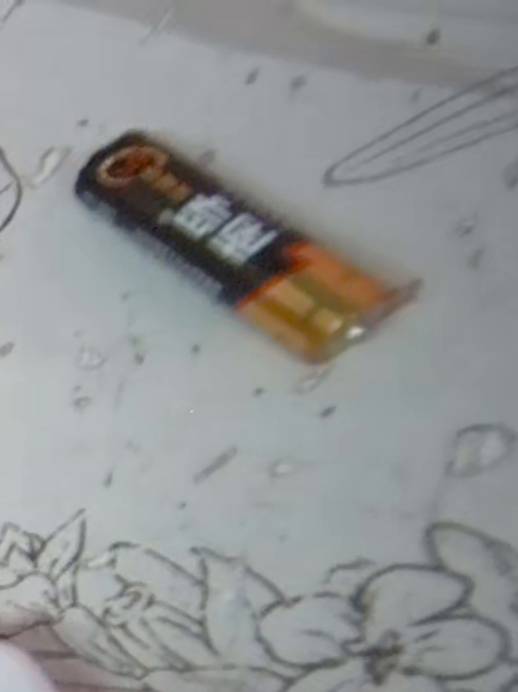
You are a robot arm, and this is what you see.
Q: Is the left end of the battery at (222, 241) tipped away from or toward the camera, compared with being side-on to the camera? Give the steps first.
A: Ends: left (97, 151); right (359, 340)
Axis, right to left (right, down, forward): (-0.67, -0.69, 0.27)
Result: away
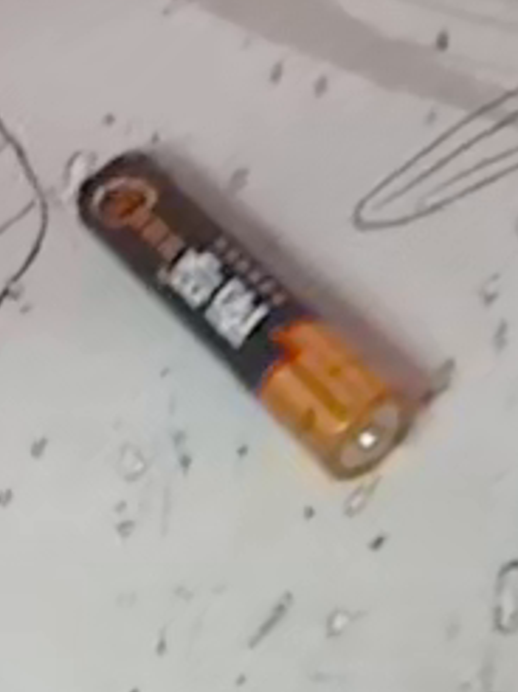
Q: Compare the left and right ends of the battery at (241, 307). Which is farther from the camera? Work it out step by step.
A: Ends: right (393, 451); left (92, 165)
Axis, left to right (right, down, forward): (0.63, 0.58, -0.52)
Result: left
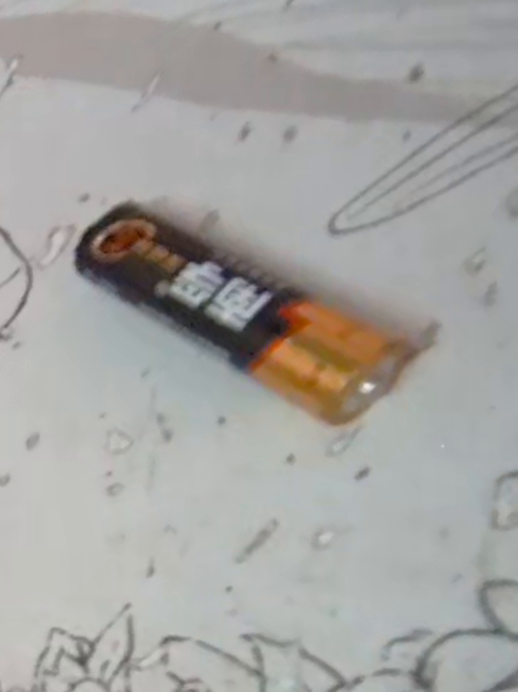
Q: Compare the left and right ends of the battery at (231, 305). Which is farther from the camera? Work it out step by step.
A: Ends: right (387, 390); left (89, 226)
Axis, left to right (right, down, forward): (0.74, 0.53, -0.41)
Result: left
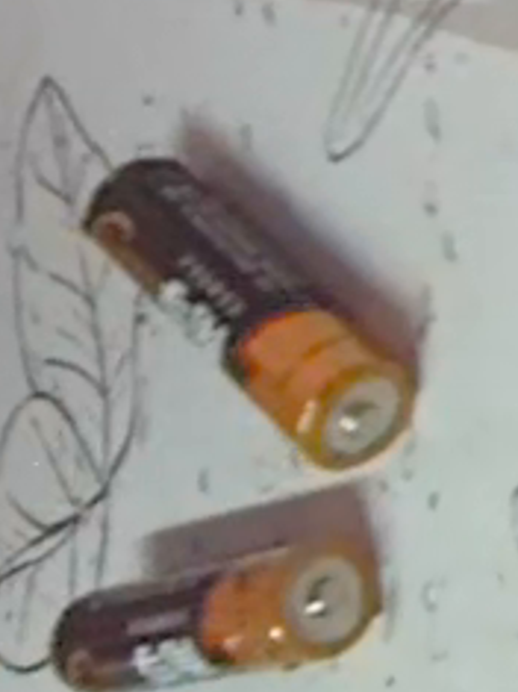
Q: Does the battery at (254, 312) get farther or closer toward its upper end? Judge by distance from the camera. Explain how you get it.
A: Ends: upper (115, 169); lower (386, 448)
Axis, lower to upper (right, down, forward): (-0.46, -0.52, 0.72)
Result: farther
